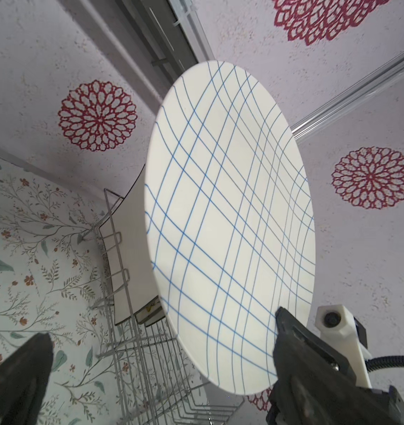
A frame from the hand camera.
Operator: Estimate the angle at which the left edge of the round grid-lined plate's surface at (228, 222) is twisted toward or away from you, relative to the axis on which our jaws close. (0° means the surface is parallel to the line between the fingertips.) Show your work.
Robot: Normal (right, down, forward): (0.76, -0.09, -0.65)
Line between the fingertips: (0.99, 0.00, 0.17)
Result: toward me by 39 degrees
